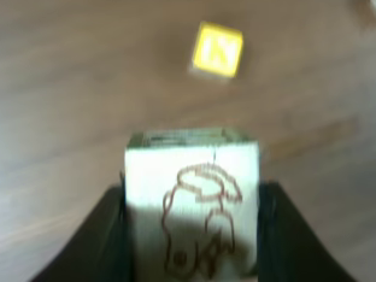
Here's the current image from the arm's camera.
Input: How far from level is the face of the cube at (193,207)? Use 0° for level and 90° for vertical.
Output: 11°.
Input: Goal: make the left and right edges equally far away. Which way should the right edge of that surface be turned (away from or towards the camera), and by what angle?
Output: Turn it towards the camera by 6°.
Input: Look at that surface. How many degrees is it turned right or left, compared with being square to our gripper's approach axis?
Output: Right by 7°.
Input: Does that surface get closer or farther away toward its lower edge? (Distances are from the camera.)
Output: Farther away.
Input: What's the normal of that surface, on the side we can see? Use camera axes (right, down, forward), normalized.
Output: x=0.08, y=0.20, z=-0.98
